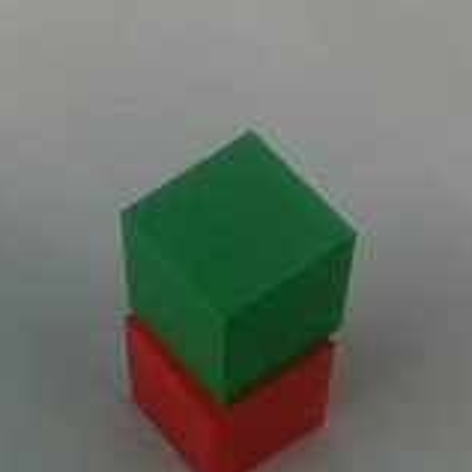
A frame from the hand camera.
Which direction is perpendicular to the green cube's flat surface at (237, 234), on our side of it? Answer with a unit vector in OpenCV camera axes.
[0.03, -0.61, -0.79]
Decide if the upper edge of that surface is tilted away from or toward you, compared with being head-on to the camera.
away from me
